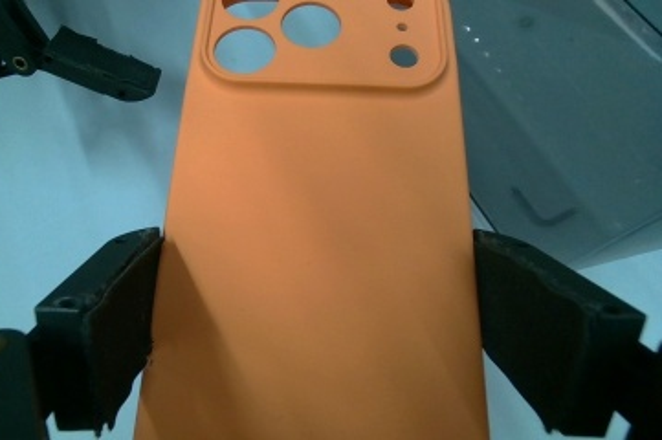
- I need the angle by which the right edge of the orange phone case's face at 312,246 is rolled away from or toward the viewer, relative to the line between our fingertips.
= toward by 3 degrees
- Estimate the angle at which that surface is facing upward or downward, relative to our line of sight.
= up by 11 degrees
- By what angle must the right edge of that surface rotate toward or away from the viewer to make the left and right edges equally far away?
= turn it toward the viewer by 3 degrees
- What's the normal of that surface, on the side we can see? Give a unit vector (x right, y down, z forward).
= [0.10, -0.25, -0.96]
